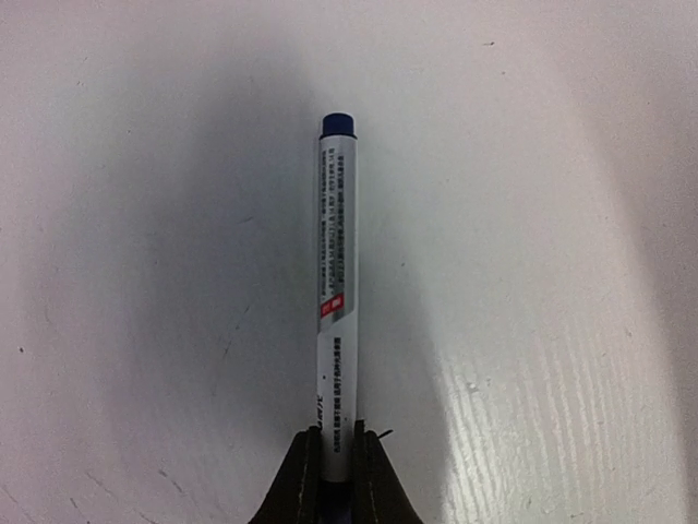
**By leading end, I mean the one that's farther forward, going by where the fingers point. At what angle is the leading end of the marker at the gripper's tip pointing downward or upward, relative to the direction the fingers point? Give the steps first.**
Ends: upper <336, 114>; lower <338, 482>
Axis, lower to upper (right, down, forward): (-0.01, -1.00, 0.07)
Fingers: (-0.02, -0.45, 0.89)
Result: Up by 60 degrees

